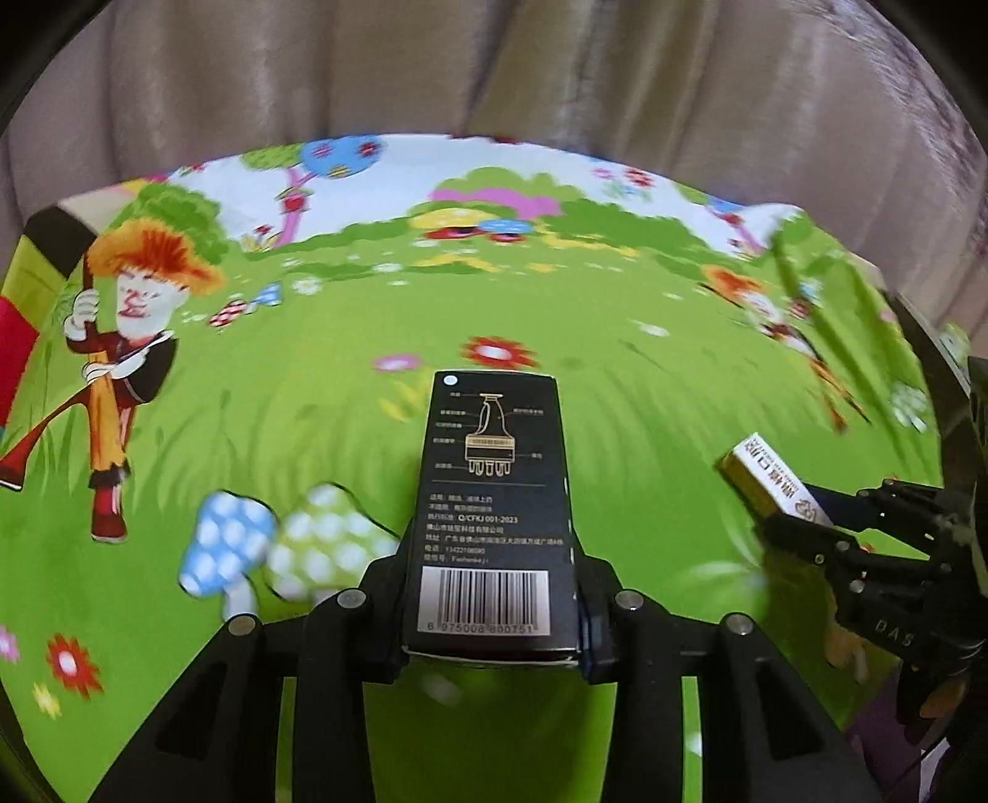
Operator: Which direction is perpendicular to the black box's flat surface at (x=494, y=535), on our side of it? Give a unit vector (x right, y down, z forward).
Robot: x=0.04, y=-0.64, z=-0.77
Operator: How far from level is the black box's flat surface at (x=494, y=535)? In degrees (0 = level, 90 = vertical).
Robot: 5°
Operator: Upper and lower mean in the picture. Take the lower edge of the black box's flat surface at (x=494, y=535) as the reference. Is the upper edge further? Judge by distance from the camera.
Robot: yes
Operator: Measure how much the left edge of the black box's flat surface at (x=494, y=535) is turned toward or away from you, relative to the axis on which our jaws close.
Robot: 1° toward me
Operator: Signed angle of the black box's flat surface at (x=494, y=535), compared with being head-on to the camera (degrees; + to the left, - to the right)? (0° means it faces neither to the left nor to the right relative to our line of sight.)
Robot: -3
